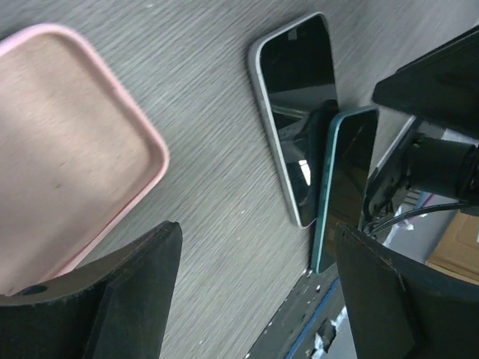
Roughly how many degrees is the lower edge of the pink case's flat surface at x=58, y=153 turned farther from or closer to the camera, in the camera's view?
10 degrees farther

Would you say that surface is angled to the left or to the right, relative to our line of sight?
right

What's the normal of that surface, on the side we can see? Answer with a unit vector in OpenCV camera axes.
(0.65, 0.24, -0.72)

